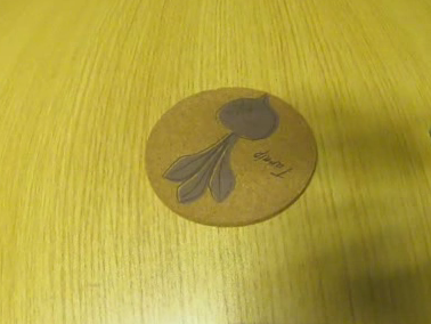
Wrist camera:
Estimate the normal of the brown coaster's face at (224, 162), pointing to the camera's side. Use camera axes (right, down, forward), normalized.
(-0.12, -0.47, -0.88)

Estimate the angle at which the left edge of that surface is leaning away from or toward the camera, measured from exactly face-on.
6° away from the camera

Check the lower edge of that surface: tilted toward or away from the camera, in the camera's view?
toward the camera

